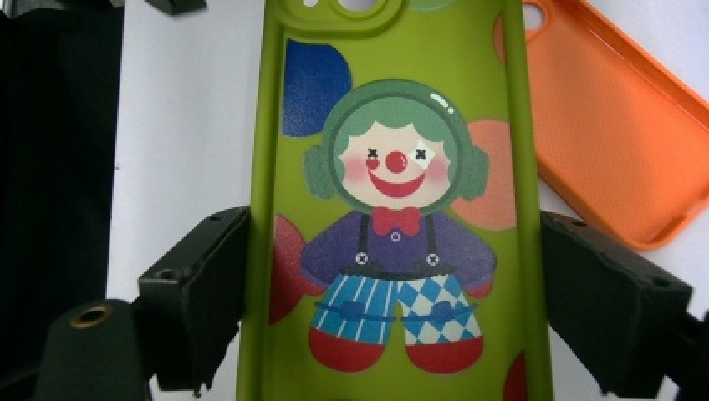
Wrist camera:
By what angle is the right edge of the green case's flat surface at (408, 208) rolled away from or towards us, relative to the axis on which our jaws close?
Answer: towards us by 1 degree
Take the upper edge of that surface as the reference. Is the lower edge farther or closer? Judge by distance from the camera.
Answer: closer
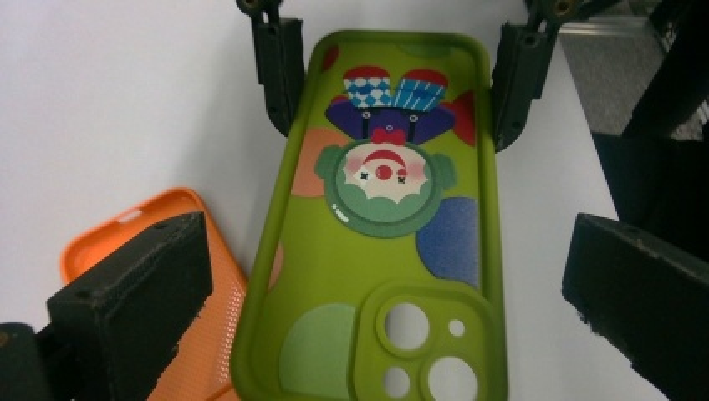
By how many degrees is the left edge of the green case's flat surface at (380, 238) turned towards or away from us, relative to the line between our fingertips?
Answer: away from us by 4 degrees
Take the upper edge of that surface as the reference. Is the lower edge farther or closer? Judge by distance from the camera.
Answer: closer
